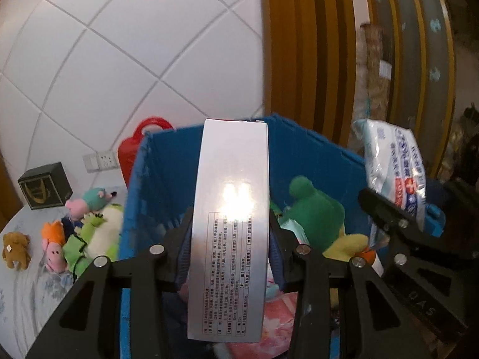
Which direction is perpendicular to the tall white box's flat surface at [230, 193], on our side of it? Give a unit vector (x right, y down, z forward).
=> [0.06, -0.25, -0.97]
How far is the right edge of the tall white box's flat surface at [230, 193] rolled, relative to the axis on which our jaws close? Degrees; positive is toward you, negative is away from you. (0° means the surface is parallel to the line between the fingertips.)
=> 1
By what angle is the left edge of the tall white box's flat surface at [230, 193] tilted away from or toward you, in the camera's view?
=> 1° toward me.
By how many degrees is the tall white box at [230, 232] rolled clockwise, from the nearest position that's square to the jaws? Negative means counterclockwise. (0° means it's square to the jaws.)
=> 5
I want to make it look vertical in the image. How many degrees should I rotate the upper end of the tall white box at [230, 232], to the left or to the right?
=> Turn it 4° to the left.
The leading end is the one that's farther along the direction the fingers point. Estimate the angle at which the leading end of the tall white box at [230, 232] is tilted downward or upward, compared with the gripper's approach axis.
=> 54° upward.
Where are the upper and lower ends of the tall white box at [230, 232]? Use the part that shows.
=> [237, 119] and [220, 342]
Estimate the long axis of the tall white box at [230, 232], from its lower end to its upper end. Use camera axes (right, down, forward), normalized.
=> [0.05, -0.96, 0.29]
